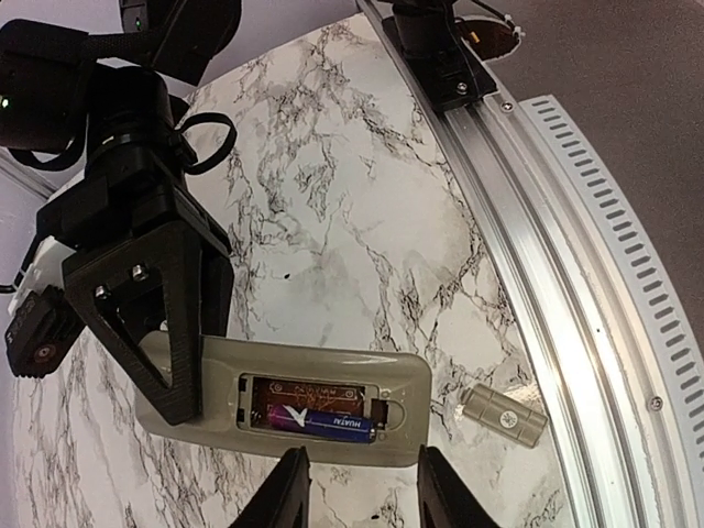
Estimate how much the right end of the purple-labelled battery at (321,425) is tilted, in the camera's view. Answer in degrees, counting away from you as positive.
-7
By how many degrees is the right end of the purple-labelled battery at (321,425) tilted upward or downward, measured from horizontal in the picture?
Down by 10 degrees
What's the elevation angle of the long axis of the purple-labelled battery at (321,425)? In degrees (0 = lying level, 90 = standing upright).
16 degrees
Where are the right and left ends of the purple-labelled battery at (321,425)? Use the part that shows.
(374,433) and (268,414)
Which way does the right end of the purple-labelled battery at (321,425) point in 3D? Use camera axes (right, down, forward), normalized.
[0.99, 0.13, -0.10]
